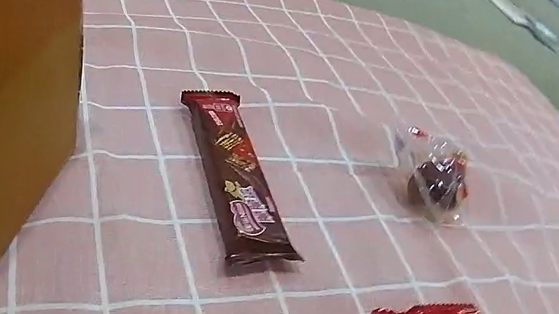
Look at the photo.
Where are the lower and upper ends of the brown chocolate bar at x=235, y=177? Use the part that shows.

x=262, y=272 and x=205, y=83

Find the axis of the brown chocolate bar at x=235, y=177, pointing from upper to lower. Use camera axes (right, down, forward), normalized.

x=0.26, y=0.68, z=-0.69

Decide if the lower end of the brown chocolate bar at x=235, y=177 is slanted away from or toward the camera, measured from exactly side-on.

toward

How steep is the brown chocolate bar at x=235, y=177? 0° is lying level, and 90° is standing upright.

1°

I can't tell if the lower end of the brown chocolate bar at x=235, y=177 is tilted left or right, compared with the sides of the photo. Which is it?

right

